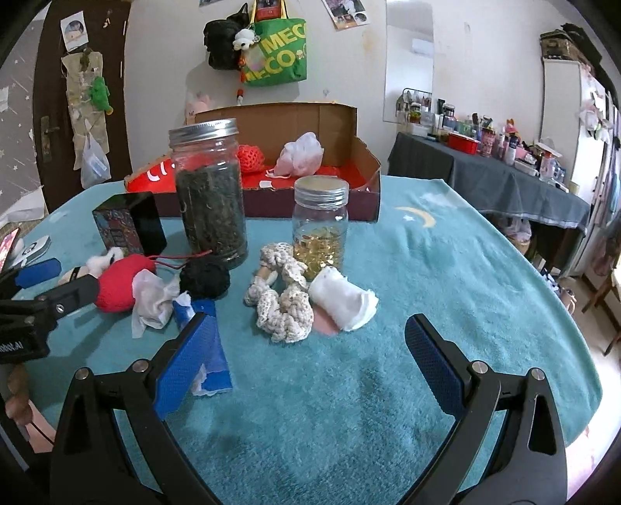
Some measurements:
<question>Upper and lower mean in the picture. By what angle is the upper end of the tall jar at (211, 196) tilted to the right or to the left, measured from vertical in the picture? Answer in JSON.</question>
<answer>{"direction": "left", "degrees": 7}</answer>
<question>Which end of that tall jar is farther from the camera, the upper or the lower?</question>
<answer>Lower</answer>
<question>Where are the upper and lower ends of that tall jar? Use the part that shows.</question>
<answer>(204, 122) and (224, 270)</answer>
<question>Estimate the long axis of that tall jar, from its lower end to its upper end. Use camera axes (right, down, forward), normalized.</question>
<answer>[0.03, -0.85, -0.53]</answer>
